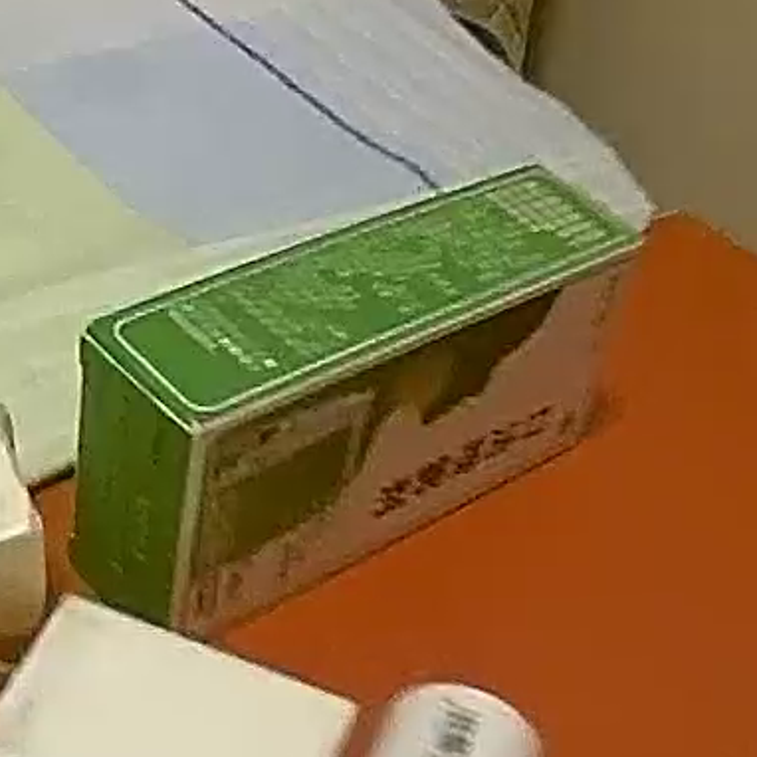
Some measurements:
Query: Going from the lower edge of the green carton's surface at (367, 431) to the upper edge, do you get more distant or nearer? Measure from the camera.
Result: nearer
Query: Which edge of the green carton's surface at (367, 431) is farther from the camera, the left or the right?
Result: right
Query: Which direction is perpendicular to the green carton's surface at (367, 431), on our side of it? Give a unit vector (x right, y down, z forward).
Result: x=0.67, y=0.54, z=-0.50
